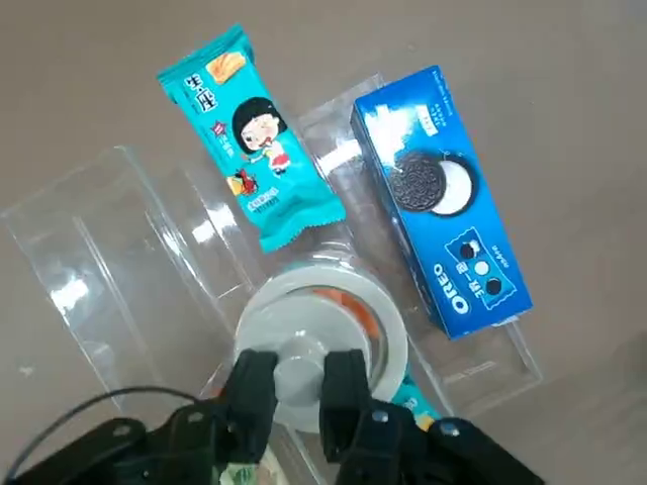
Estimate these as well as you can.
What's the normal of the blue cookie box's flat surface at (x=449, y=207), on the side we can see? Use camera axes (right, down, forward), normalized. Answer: x=-0.04, y=0.05, z=-1.00
